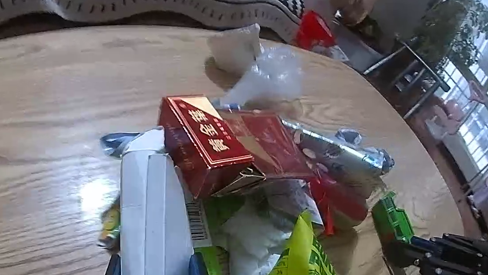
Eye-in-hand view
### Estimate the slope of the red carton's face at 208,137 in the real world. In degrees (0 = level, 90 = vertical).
4°

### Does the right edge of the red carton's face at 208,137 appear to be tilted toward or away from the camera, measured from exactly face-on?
away from the camera

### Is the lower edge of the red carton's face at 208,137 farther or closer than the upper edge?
closer

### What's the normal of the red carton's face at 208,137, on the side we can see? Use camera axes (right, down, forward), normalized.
[0.41, -0.73, -0.54]

